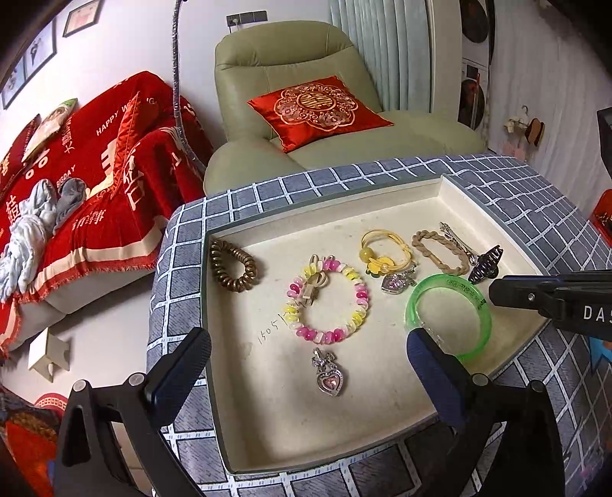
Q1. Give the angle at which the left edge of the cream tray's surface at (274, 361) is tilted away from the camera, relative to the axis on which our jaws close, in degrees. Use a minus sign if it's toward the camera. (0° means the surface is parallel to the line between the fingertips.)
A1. 7

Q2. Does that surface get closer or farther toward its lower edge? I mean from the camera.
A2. Closer.

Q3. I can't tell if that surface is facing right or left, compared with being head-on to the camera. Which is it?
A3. Left.

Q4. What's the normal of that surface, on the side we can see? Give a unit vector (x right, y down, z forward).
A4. x=-0.11, y=-0.70, z=-0.71

